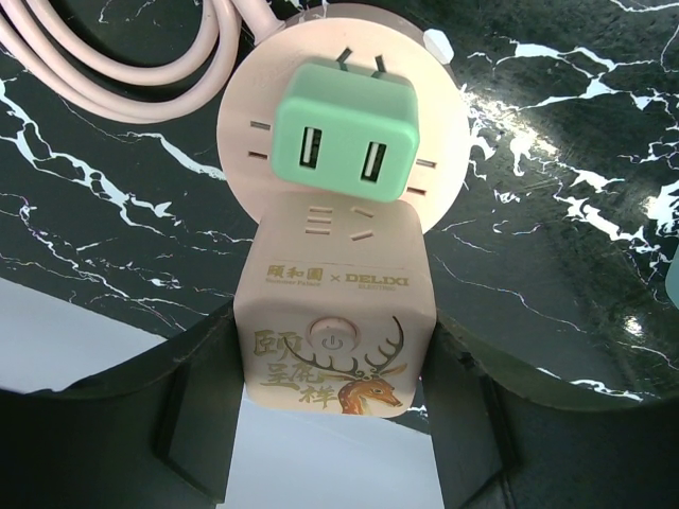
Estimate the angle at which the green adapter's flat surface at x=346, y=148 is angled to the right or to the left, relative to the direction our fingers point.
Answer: 7° left
